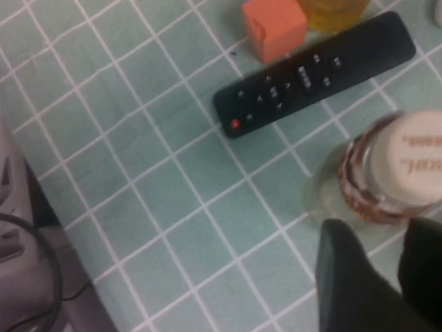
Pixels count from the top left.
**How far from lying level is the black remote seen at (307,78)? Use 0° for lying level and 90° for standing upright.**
0 deg

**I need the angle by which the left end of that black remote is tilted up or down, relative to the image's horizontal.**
25 deg down

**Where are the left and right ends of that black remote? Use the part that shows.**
(219,119) and (408,31)

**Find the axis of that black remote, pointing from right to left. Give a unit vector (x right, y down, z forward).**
(-0.91, 0.42, 0.01)

